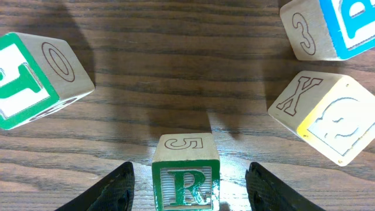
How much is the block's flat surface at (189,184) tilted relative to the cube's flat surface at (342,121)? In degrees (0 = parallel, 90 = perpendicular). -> 1°
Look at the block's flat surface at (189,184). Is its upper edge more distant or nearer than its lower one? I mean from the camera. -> Nearer
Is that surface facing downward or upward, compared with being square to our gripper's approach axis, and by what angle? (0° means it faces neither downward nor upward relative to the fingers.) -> 12° up
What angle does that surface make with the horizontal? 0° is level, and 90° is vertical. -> 1°
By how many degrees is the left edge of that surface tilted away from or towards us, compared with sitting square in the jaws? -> 1° towards
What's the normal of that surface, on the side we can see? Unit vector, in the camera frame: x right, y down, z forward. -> x=0.01, y=0.25, z=-0.97
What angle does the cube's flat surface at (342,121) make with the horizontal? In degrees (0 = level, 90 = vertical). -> 0°
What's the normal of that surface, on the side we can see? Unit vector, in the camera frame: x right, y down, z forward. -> x=0.00, y=0.23, z=-0.97
